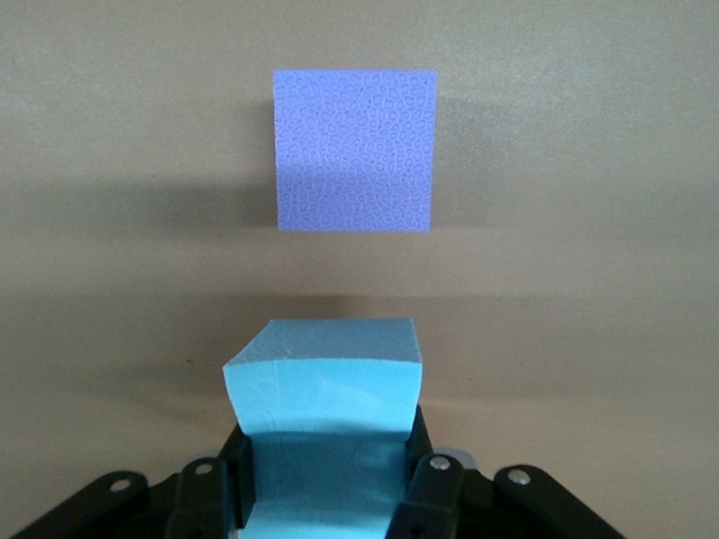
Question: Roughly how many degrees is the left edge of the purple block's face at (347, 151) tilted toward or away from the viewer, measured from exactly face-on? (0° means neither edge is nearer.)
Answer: away by 5°

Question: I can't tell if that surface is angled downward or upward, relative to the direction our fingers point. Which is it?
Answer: down

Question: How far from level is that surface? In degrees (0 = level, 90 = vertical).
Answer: 3°

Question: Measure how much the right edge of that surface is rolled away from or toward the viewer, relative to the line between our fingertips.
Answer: toward by 4°

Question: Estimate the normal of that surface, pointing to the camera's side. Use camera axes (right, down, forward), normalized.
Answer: (-0.06, 0.30, -0.95)

